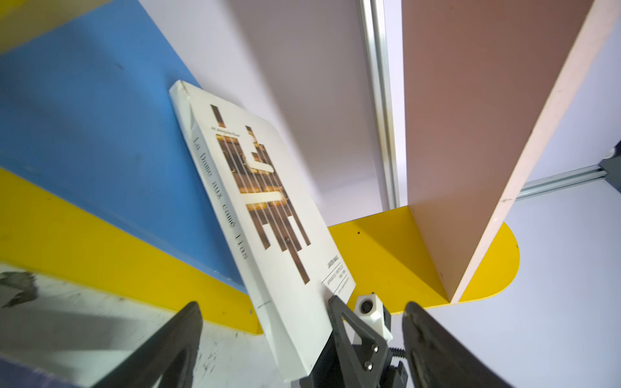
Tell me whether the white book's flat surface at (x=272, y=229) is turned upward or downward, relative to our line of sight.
Up.
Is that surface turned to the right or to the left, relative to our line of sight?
Right.
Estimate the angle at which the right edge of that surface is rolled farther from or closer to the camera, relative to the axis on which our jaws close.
51° farther.
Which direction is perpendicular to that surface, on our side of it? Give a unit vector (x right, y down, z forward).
(0.79, -0.48, -0.39)
